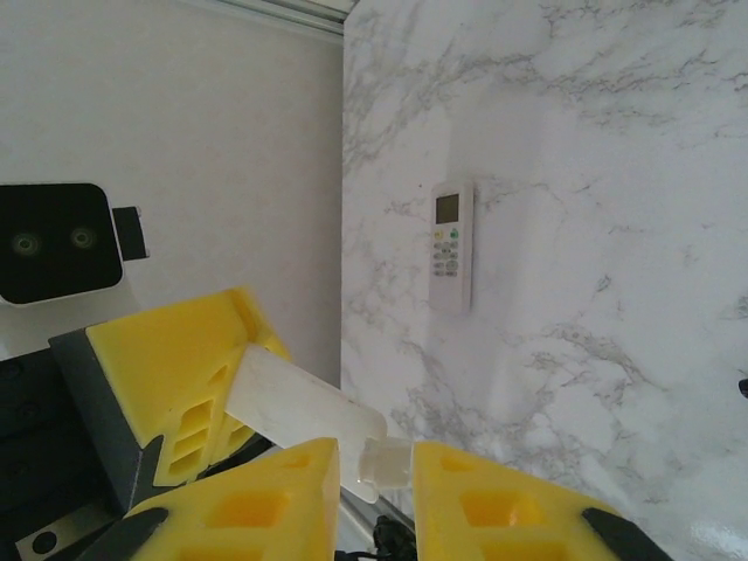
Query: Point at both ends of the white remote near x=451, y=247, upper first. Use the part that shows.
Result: x=453, y=180 and x=448, y=312
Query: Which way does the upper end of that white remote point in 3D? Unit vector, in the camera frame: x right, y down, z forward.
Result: [0.03, -1.00, -0.03]
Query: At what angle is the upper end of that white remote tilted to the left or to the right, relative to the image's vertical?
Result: 2 deg right.
